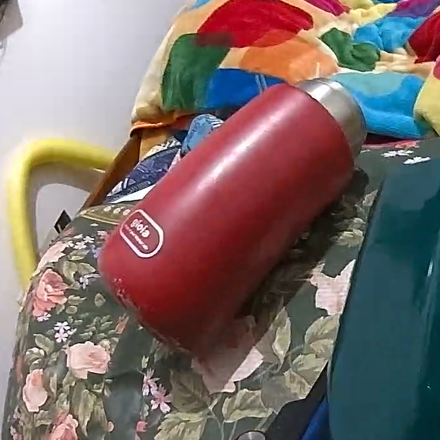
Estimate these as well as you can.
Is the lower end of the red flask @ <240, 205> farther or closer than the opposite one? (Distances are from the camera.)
Closer.
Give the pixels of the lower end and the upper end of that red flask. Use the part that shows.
<145, 326> and <352, 97>
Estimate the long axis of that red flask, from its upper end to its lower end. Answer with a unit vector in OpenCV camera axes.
[-0.67, 0.71, -0.21]
